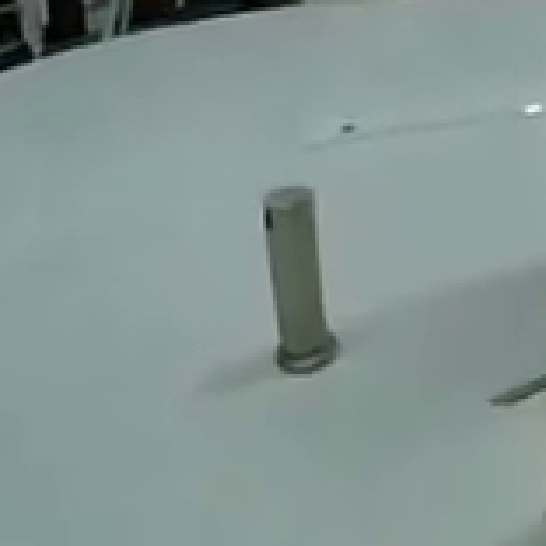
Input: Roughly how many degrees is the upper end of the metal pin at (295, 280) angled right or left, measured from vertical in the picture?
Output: 7 degrees left.
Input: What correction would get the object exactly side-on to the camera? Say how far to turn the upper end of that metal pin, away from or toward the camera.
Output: Turn it 28 degrees away from the camera.
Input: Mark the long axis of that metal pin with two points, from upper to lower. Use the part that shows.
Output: (287, 186) and (309, 372)
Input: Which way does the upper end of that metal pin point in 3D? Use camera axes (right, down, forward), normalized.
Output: (-0.15, -0.88, -0.44)
